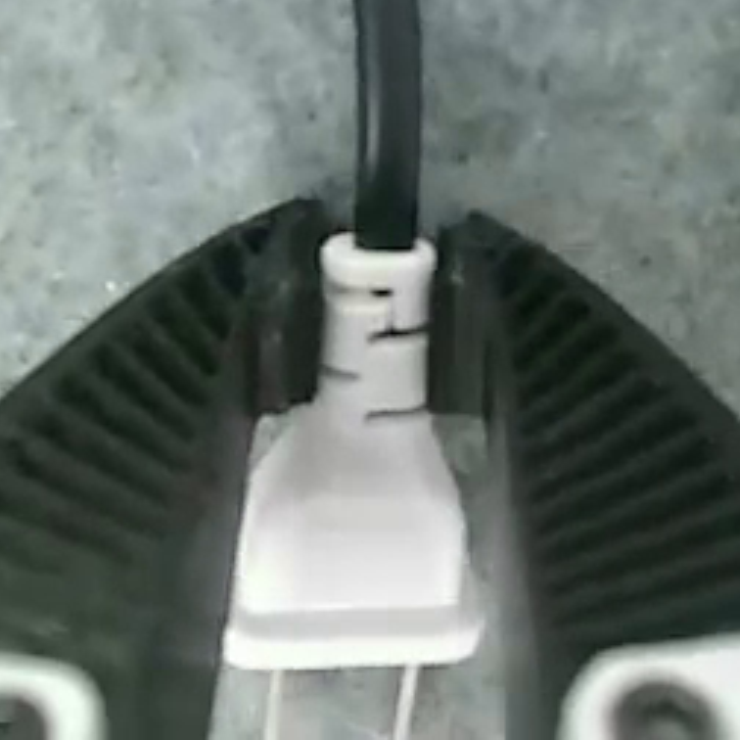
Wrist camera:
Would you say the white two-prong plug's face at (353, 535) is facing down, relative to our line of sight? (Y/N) Y
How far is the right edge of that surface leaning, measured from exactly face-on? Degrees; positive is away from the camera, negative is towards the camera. 3
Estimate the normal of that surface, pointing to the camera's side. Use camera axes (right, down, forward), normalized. x=0.06, y=0.29, z=-0.95
